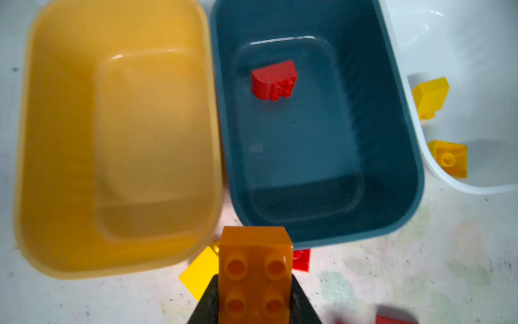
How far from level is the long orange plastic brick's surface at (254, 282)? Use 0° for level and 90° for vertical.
10°.
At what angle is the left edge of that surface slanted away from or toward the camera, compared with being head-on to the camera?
0°.
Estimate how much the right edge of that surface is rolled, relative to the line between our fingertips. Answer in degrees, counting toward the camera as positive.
1
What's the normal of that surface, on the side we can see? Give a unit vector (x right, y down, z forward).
(0.03, -0.01, -1.00)
